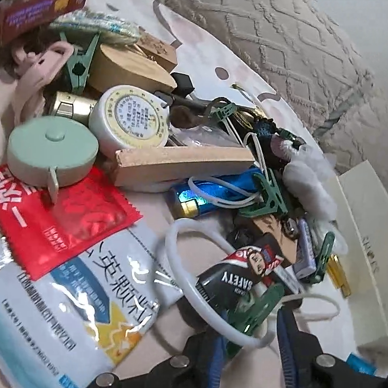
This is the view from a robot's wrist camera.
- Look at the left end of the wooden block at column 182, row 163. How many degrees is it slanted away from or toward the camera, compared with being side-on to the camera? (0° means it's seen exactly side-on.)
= toward the camera by 34 degrees
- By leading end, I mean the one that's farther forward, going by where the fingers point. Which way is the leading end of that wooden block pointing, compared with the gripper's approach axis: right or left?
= right
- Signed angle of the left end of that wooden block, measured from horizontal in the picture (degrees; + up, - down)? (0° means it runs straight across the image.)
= -4
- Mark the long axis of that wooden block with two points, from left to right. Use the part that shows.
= column 111, row 170 and column 253, row 161
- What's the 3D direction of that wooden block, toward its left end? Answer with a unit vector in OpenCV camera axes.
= [-0.83, 0.11, -0.55]
